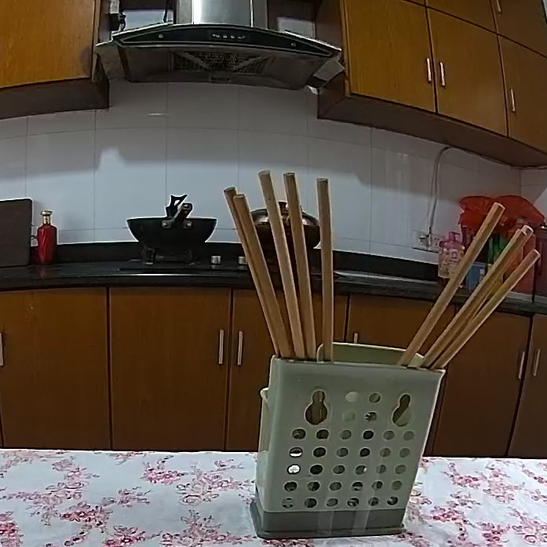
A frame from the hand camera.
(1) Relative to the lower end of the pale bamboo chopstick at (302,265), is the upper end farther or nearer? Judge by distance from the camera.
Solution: nearer
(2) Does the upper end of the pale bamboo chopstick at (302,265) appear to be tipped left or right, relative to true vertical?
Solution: left
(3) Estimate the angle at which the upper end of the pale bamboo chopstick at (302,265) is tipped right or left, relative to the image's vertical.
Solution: left by 7 degrees
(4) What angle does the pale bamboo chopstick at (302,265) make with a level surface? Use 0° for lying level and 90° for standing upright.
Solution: 64 degrees
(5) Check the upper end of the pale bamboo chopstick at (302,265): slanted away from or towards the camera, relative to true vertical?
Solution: towards the camera
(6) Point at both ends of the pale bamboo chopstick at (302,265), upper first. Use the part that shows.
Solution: (288,172) and (311,359)
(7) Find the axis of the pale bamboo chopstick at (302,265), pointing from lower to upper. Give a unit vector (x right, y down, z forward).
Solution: [-0.12, -0.90, -0.43]
